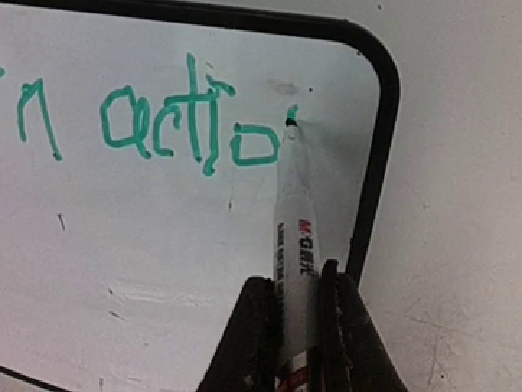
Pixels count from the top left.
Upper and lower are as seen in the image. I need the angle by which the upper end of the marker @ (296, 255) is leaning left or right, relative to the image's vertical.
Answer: 2 deg left
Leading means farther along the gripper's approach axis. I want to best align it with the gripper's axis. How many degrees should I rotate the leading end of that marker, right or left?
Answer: turn it 1 deg right
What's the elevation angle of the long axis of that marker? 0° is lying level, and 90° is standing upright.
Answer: 27 deg
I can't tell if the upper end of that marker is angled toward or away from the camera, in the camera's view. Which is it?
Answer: away
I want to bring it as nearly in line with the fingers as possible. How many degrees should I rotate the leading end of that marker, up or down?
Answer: turn it 6 deg up
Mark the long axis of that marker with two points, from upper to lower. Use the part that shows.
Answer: (290, 118) and (302, 391)
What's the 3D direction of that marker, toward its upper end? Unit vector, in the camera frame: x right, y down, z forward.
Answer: (0.03, -0.60, 0.80)
